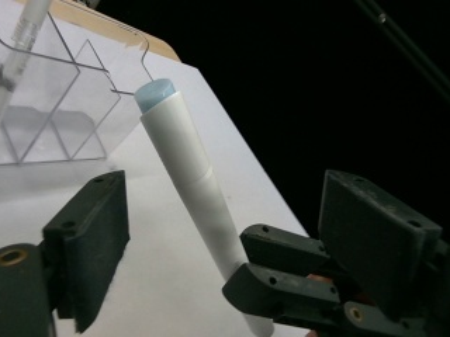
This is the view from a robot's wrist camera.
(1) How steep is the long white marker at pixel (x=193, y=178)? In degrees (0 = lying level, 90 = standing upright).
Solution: 30 deg
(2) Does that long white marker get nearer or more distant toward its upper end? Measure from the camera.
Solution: nearer
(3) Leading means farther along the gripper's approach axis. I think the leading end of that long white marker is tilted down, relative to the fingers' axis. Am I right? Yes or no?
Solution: yes
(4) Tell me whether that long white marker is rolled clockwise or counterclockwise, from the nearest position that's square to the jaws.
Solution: counterclockwise
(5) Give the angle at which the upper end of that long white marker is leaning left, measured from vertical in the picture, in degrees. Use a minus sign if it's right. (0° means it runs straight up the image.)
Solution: 24
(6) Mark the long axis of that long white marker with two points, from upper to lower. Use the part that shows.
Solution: (x=151, y=81) and (x=236, y=275)
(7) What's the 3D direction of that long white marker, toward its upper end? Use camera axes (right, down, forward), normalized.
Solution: (-0.26, -0.75, -0.61)
